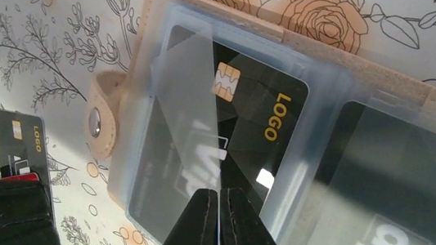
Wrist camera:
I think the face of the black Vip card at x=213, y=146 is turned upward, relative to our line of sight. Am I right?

no

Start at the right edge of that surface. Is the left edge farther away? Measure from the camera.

yes

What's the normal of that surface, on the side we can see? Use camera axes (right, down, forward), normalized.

[-0.55, 0.23, -0.80]

